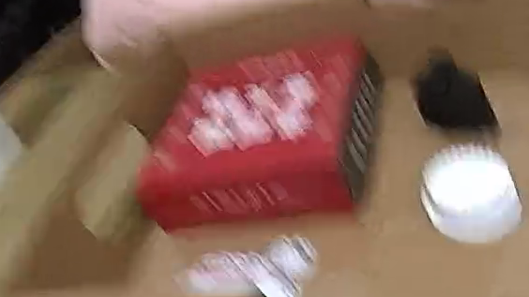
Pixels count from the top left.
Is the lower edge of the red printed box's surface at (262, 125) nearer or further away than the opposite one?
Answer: Nearer
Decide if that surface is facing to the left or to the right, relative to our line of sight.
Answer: Left
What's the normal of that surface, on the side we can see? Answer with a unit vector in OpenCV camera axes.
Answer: [-0.38, -0.73, -0.57]
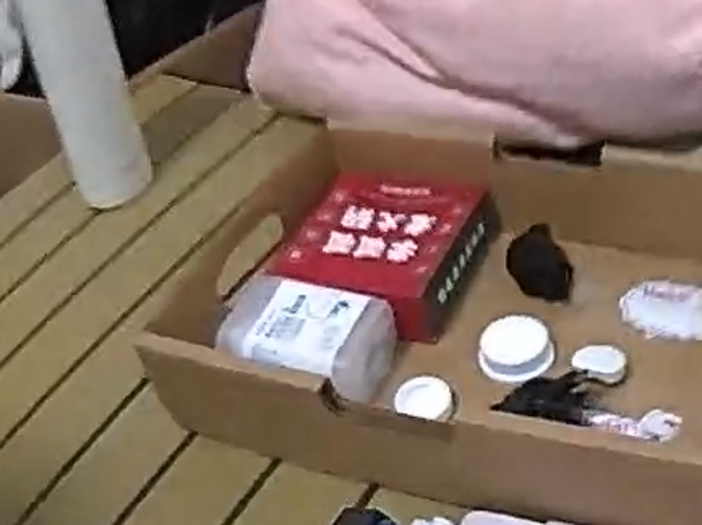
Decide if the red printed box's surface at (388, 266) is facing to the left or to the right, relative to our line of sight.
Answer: Left
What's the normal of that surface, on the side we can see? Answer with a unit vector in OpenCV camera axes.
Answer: [-0.25, -0.75, -0.61]
